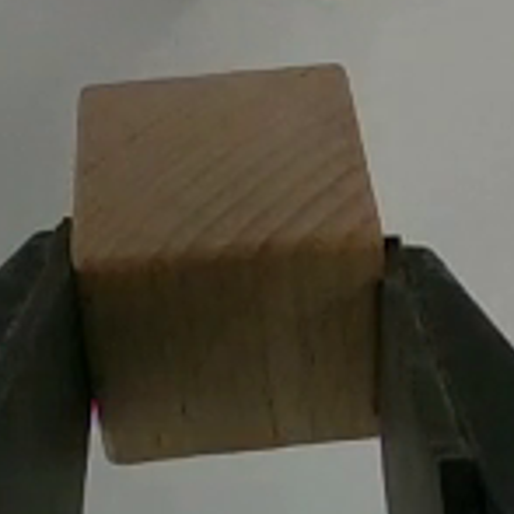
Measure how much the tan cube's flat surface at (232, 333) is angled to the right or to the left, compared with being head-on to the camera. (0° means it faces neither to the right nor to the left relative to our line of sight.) 3 deg right
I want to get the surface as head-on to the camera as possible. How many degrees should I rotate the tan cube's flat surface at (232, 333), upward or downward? turn it 39 deg up
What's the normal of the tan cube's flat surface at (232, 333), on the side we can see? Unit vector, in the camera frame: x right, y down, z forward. x=0.06, y=0.59, z=-0.81
